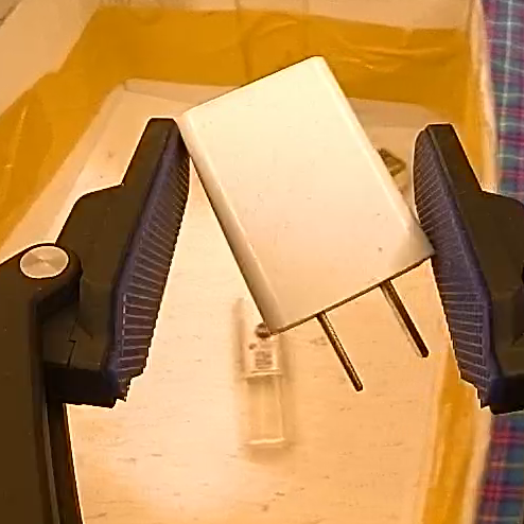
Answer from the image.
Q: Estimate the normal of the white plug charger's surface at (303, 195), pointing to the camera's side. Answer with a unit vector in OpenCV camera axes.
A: (-0.07, -0.14, -0.99)
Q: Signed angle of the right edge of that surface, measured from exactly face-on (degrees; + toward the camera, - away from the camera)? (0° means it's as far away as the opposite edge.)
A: 1
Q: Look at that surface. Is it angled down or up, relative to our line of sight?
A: up
